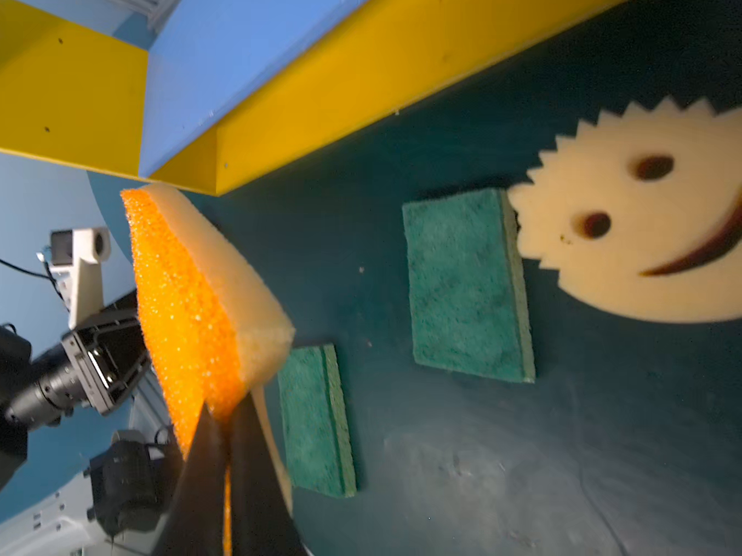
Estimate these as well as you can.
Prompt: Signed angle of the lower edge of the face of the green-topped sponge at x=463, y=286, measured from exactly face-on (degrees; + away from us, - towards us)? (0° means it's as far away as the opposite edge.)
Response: -2

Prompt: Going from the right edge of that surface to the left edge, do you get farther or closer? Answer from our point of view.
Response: Farther

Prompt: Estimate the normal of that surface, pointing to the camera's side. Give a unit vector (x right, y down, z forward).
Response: x=-0.62, y=-0.04, z=-0.79

